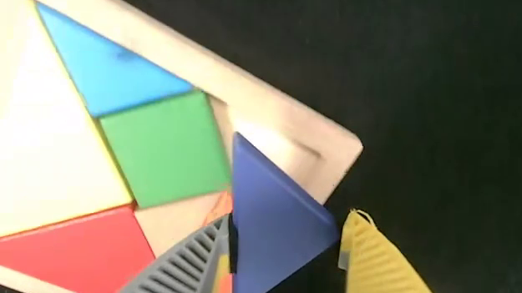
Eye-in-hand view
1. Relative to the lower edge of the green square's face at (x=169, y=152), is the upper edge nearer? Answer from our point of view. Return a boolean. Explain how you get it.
Normal (right, down, forward): x=0.05, y=0.37, z=-0.93
Result: True
